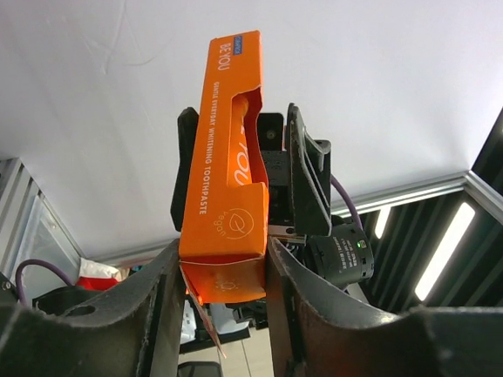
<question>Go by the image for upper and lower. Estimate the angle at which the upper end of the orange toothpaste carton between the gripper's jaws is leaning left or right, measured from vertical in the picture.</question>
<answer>3 degrees right.</answer>
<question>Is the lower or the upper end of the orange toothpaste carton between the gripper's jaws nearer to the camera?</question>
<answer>Lower.</answer>
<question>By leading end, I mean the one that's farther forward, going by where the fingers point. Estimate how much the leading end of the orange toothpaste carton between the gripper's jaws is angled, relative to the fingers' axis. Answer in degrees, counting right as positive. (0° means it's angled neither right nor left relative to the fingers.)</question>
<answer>2</answer>
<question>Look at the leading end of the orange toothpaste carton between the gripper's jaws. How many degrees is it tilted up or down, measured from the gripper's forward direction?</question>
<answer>3 degrees up.</answer>
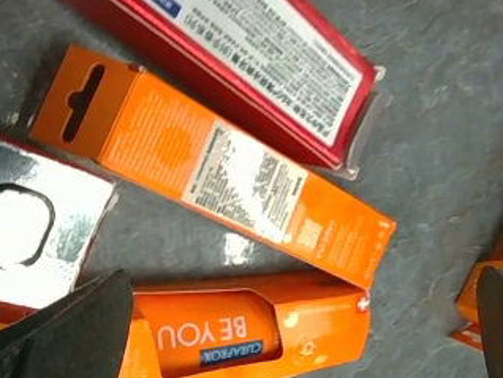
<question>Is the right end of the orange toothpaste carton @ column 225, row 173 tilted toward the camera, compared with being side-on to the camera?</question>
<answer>Nope.</answer>
